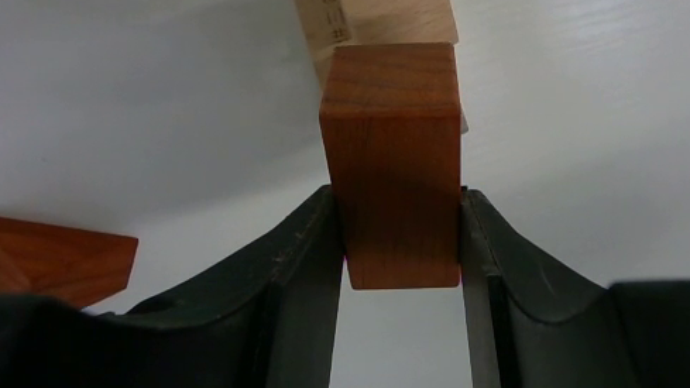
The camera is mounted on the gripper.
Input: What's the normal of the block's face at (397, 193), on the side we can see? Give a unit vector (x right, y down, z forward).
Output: [-0.12, 0.68, -0.72]
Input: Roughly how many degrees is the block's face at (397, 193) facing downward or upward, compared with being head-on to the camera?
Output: Down by 43 deg
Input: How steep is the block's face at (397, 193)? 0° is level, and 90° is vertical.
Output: 16 deg
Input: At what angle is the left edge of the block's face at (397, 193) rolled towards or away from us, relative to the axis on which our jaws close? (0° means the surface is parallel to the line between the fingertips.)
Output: Away by 1 deg
